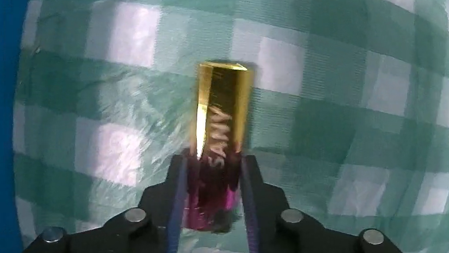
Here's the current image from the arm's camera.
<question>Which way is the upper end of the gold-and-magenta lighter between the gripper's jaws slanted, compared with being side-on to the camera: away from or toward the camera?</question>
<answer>toward the camera</answer>
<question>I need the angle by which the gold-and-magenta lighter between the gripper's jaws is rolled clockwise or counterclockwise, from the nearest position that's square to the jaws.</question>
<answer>5 degrees clockwise</answer>
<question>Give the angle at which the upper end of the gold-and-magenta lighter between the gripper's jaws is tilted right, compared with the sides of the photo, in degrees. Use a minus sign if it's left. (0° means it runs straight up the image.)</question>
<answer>5</answer>
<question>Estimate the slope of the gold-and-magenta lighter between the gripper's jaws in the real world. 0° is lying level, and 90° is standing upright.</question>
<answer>2 degrees</answer>
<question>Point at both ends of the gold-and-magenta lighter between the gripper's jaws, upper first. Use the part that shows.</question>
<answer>(224,62) and (210,231)</answer>
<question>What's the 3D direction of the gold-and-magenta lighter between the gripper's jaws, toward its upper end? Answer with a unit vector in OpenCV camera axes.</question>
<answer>[0.09, -0.99, -0.14]</answer>
